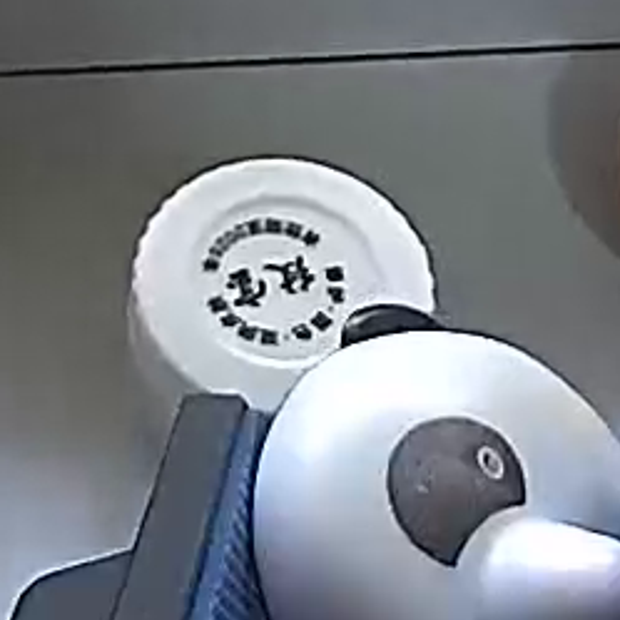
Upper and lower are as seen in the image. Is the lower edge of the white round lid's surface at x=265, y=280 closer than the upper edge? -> yes
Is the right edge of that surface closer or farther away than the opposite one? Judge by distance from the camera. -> farther away
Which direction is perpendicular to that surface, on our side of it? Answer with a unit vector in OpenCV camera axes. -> [0.16, -0.44, -0.88]
